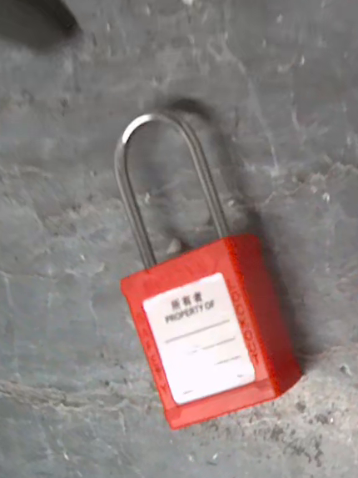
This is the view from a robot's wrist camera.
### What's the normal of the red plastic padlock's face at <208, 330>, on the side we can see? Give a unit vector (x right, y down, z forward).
x=-0.50, y=0.05, z=-0.86

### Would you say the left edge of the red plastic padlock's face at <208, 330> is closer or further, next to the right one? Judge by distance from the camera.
Further.

